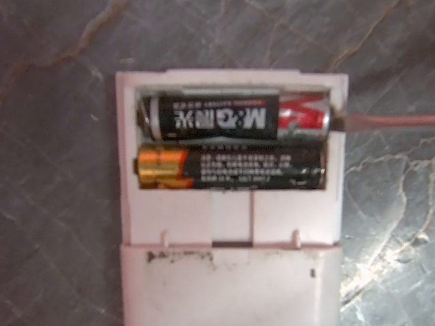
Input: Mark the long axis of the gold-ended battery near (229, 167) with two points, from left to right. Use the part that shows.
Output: (134, 169) and (325, 165)
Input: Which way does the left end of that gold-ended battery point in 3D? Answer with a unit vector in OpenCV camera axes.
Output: [-1.00, 0.03, 0.03]
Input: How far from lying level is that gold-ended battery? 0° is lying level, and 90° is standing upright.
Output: 1°
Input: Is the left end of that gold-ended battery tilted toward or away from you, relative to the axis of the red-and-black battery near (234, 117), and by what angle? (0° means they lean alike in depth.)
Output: 1° toward me
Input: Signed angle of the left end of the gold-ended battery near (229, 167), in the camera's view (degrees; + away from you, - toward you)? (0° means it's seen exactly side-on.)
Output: 0
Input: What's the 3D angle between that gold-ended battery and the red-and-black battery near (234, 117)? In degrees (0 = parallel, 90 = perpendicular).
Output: 2°
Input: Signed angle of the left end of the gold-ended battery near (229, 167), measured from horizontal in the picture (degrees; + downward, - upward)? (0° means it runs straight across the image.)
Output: 1
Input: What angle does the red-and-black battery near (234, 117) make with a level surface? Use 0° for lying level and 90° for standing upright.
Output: 3°
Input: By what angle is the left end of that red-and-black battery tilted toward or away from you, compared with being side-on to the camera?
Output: 0°
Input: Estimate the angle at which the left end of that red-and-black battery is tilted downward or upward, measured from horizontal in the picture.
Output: 0°
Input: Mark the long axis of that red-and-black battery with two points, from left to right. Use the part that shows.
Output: (138, 117) and (330, 118)
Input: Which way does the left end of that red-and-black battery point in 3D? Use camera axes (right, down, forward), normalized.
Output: [-1.00, 0.00, 0.06]
